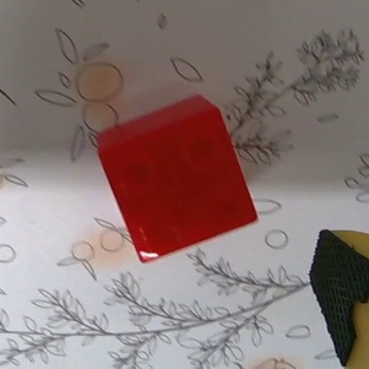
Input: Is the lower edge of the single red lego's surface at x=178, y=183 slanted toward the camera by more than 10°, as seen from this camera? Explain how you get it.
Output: Normal (right, down, forward): x=0.20, y=0.33, z=-0.92
Result: No
